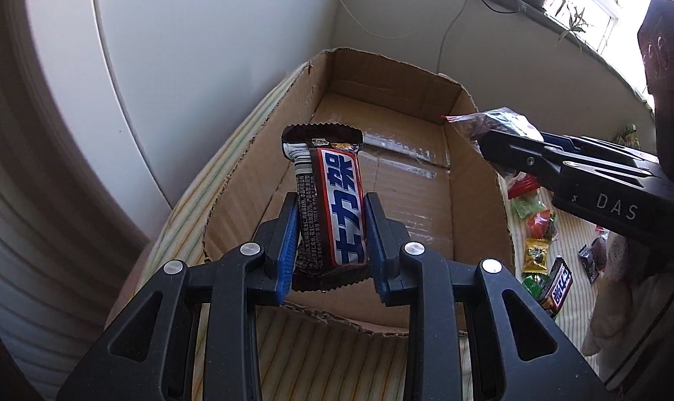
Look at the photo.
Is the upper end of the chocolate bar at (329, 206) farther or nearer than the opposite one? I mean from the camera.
Farther
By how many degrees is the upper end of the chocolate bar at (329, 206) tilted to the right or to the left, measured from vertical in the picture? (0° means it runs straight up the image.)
4° left
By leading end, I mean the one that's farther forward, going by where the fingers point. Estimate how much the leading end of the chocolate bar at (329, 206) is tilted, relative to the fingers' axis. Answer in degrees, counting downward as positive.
-42
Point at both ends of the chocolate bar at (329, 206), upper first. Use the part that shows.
(323, 123) and (336, 289)
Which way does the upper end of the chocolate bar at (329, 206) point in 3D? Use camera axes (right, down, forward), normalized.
x=-0.08, y=-0.95, z=0.31
